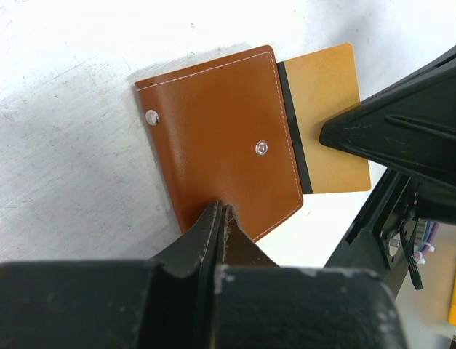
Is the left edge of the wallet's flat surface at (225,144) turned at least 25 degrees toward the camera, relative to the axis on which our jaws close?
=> yes
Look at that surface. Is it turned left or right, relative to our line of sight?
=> right
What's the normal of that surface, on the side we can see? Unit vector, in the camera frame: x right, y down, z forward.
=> (0.55, 0.14, -0.82)
